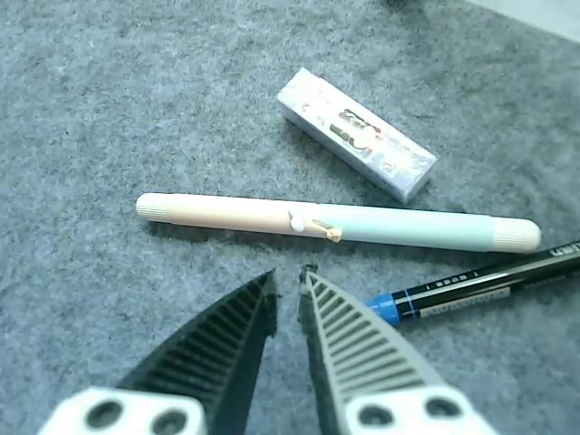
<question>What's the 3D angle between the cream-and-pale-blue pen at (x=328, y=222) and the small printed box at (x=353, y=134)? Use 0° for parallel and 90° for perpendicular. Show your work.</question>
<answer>Ends: left (x=136, y=205); right (x=540, y=240)
Axis, right to left (right, down, forward): x=-0.97, y=-0.08, z=0.23
Other ends: right (x=423, y=184); left (x=284, y=85)
Other axis, left to right: x=0.73, y=0.62, z=-0.30
Result: 34°</answer>
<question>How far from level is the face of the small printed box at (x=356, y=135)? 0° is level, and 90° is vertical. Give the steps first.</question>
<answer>Normal (right, down, forward): x=-0.23, y=-0.18, z=-0.96
Up: x=-0.22, y=-0.21, z=-0.95
Result: 2°</answer>
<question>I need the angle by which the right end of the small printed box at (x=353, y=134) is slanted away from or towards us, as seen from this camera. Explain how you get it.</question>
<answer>Ends: right (x=423, y=184); left (x=284, y=85)
Axis, left to right (right, down, forward): x=0.73, y=0.62, z=-0.30
Result: 18° towards</answer>
